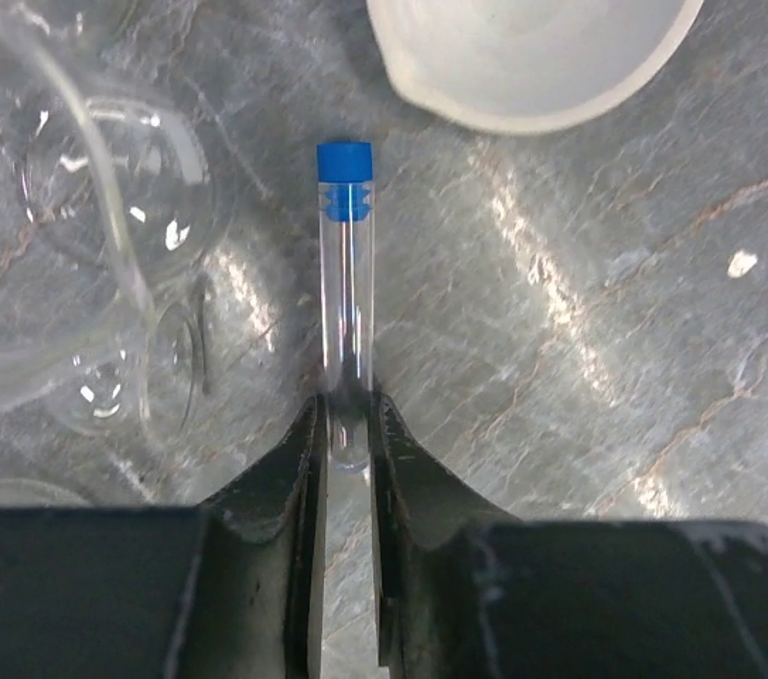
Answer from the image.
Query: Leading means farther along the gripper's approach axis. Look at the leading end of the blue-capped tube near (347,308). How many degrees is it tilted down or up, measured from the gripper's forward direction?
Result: Up by 61 deg
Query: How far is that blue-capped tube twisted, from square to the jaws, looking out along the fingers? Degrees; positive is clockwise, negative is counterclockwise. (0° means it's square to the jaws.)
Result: 0
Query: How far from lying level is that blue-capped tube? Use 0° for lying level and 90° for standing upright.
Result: 3 deg
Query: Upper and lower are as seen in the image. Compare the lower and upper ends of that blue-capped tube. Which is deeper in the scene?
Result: Lower
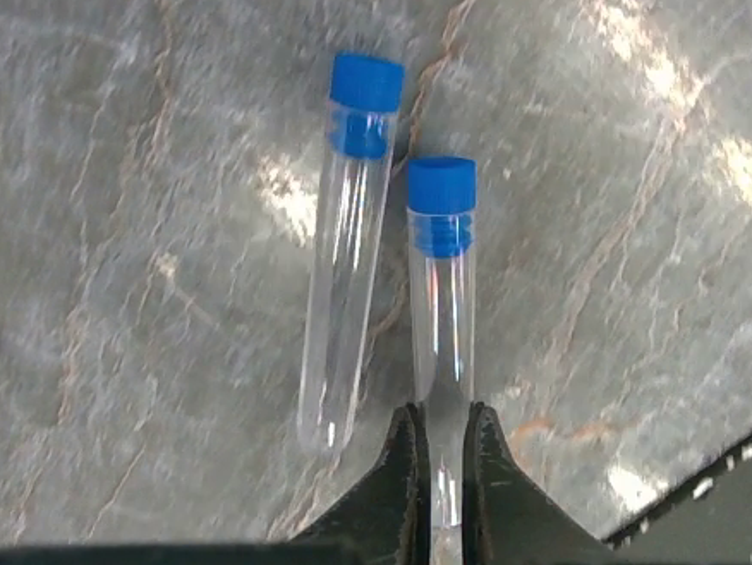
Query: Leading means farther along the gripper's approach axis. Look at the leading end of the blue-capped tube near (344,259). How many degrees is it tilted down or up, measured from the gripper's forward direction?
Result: Up by 70 deg
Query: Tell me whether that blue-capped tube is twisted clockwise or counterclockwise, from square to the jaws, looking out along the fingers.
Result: Clockwise
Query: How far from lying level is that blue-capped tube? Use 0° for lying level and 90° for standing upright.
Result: 5 deg
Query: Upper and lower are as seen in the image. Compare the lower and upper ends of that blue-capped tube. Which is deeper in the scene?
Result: Lower
